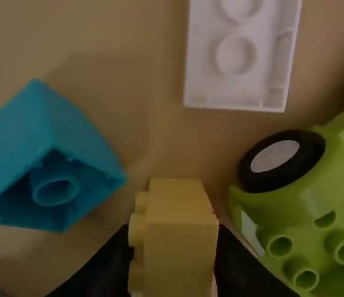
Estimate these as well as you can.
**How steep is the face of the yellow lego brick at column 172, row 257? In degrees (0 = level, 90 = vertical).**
1°

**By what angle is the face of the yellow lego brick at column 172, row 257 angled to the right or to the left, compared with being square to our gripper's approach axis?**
2° right

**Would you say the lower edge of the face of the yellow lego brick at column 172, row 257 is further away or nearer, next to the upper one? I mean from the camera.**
further away

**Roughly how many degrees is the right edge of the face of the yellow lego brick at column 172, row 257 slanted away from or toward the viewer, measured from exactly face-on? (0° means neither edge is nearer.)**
2° away

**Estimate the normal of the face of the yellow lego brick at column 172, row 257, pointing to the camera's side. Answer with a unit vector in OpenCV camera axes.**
[0.03, 0.22, -0.98]

